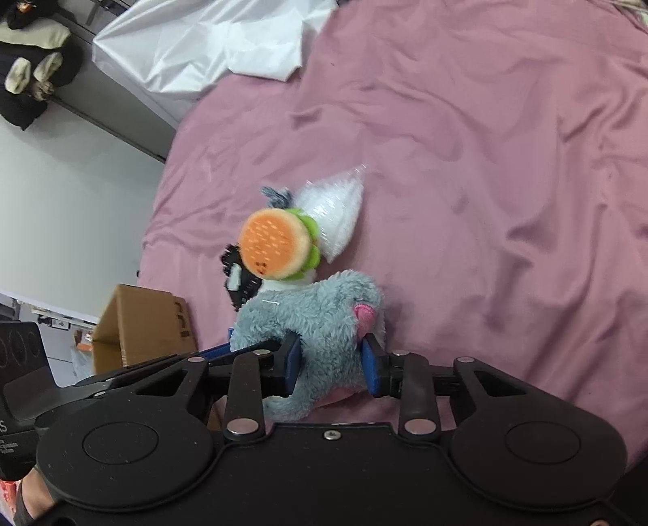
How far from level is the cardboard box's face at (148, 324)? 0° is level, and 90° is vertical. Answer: 84 deg.
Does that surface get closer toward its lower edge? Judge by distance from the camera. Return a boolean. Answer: True
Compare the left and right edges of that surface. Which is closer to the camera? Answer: Left.
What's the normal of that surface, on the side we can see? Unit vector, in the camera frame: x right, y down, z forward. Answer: x=0.68, y=-0.61, z=-0.42
